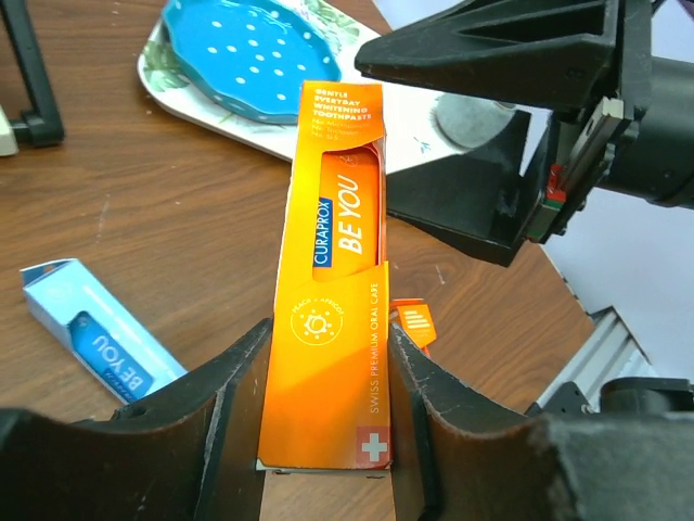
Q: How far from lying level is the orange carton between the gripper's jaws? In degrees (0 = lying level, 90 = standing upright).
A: 0 degrees
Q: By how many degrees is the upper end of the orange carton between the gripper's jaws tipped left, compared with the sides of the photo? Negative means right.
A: -2
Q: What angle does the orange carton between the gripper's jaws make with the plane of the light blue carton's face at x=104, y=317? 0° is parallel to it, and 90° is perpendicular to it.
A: 0 degrees
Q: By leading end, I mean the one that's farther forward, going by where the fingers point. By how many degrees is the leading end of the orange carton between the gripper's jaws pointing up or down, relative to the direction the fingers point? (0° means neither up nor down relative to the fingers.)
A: 13 degrees up
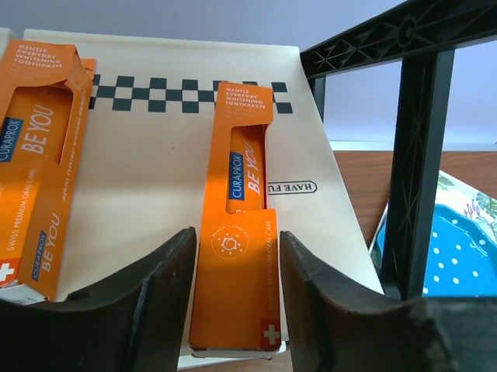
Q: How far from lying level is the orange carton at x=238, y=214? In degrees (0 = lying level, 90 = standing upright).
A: 5 degrees
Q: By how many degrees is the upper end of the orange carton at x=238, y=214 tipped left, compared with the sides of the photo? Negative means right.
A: -1
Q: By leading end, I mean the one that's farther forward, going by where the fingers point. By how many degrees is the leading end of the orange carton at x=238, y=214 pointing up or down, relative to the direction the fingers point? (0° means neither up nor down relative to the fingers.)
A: 4 degrees up
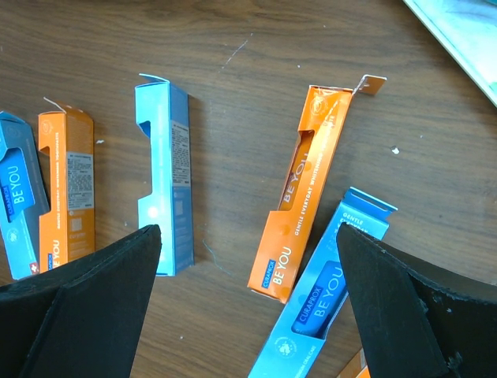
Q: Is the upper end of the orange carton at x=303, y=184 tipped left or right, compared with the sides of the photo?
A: right
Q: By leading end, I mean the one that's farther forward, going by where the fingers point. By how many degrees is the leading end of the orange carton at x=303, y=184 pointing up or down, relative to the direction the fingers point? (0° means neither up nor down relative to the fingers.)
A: 45 degrees up
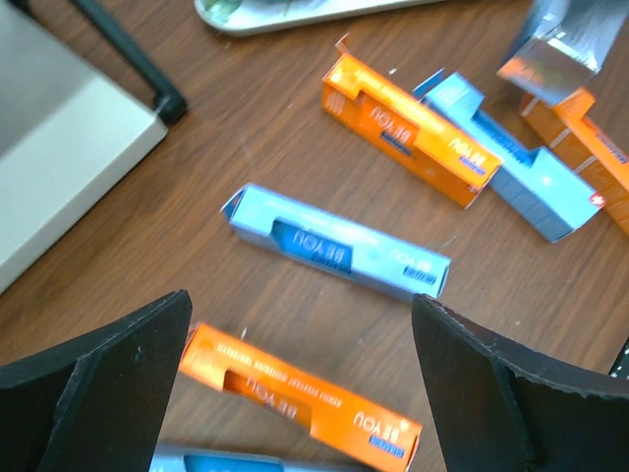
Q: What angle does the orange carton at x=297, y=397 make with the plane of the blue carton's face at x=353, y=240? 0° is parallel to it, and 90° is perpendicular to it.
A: 1 degree
